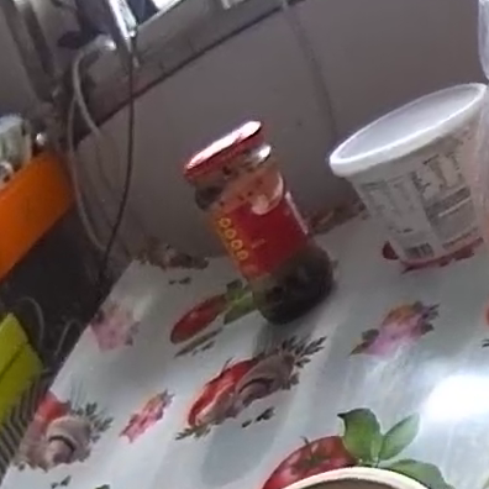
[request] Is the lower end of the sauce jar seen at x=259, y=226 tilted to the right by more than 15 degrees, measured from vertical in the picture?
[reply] yes
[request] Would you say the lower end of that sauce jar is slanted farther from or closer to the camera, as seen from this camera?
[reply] farther from the camera
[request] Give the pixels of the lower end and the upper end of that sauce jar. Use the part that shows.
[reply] x=307, y=312 and x=216, y=139
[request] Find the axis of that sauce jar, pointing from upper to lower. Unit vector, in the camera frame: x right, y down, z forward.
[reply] x=0.52, y=0.82, z=0.24
